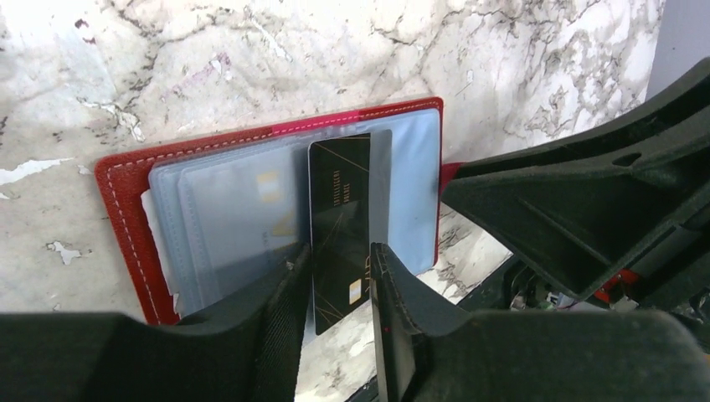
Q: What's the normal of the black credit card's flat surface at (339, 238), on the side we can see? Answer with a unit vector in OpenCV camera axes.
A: [0.68, 0.26, -0.69]
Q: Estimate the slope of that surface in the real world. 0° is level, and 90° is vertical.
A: 3 degrees
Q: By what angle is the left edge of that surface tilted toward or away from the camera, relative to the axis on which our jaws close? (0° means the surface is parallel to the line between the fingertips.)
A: 43 degrees toward the camera
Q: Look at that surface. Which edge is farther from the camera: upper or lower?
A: the lower edge
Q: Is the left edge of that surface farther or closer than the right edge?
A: closer
